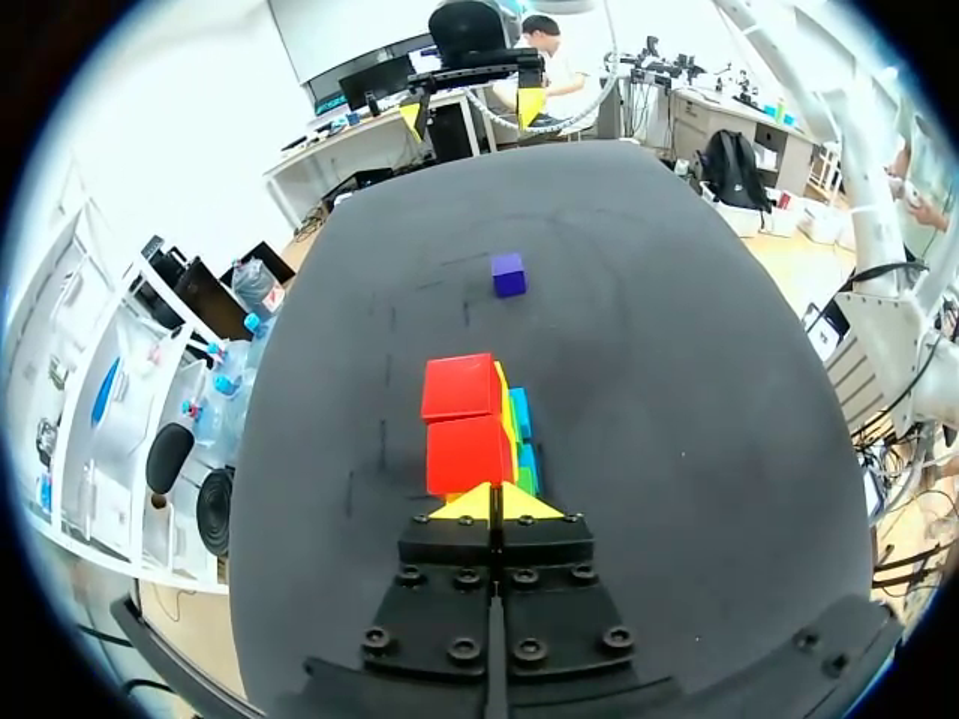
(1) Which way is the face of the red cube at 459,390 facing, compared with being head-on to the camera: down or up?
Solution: Up
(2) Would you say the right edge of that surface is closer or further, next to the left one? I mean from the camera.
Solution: Closer
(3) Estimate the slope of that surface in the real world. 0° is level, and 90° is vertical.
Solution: 1 degree
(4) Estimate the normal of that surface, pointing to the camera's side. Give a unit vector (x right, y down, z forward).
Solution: [-0.23, -0.56, -0.80]
